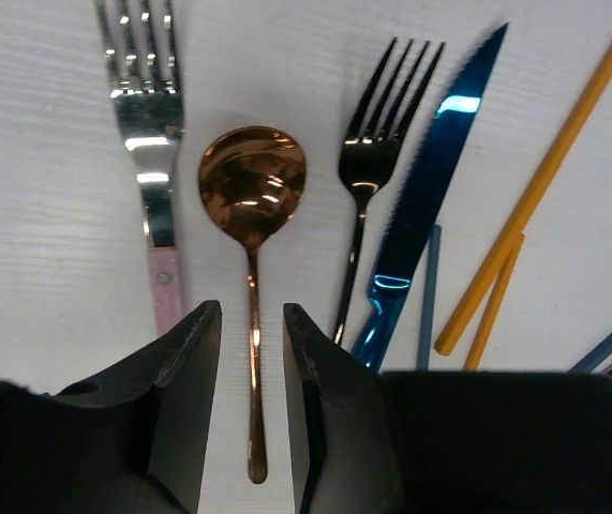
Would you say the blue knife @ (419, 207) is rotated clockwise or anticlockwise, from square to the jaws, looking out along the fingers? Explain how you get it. Ends: upper (488, 21); lower (360, 364)
Axis, lower to upper (right, down, forward): (0.24, -0.89, -0.39)
Fingers: (-0.06, -0.76, 0.65)
Result: Clockwise
